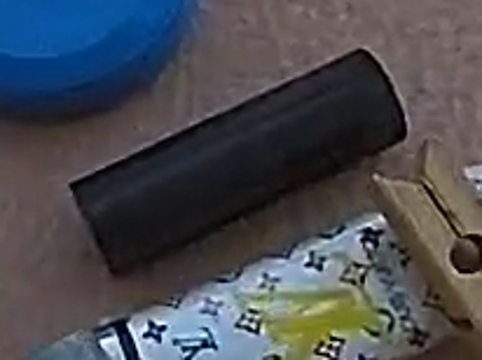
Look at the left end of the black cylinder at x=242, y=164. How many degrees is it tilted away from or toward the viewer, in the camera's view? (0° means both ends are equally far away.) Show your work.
Ends: left x=86, y=235; right x=397, y=91
Axis, right to left (right, down, forward): x=-0.90, y=0.42, z=-0.13
Result: 8 deg toward the viewer
